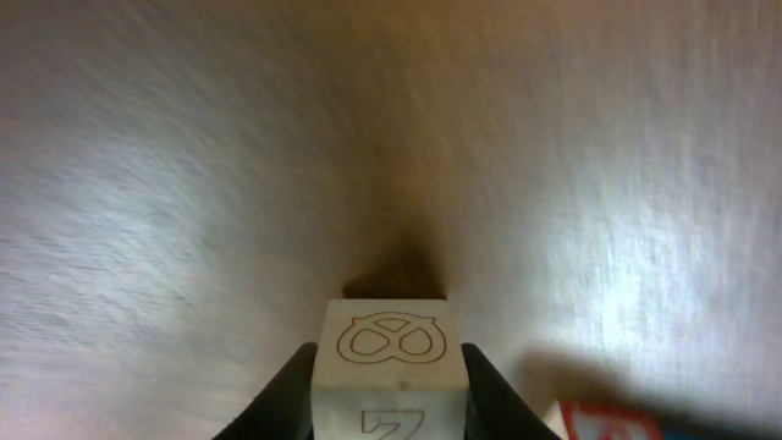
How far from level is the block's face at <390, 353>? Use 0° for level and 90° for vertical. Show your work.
Normal (right, down, forward): x=0.01, y=-0.93, z=-0.36
Up: x=-0.08, y=0.53, z=-0.84
Result: 79 degrees
